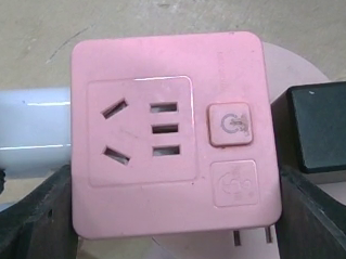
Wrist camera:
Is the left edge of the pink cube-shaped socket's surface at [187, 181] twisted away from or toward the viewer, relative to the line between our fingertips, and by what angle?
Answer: Toward by 1°.
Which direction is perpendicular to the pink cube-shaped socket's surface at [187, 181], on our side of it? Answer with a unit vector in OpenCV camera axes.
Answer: x=-0.01, y=-0.20, z=-0.98
